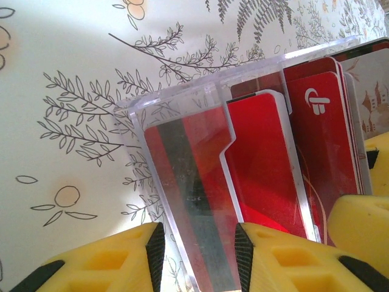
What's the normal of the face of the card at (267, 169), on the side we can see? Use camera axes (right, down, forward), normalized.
x=-0.14, y=0.24, z=-0.96
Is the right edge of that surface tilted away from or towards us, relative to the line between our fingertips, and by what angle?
7° towards us
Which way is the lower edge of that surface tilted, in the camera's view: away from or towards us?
away from us
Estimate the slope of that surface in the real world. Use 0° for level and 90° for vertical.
51°
